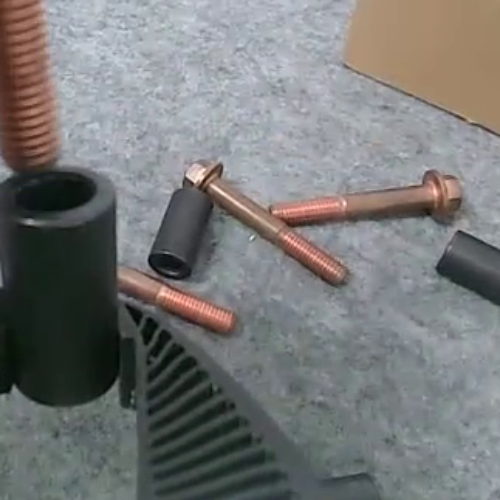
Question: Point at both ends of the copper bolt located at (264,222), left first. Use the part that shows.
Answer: (189,166) and (344,282)

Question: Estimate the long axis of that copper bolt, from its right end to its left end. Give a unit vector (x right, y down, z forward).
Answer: (-0.77, -0.61, 0.19)

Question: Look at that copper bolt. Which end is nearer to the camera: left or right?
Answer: Right

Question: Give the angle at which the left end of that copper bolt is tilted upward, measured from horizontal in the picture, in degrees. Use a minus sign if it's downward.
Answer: 37

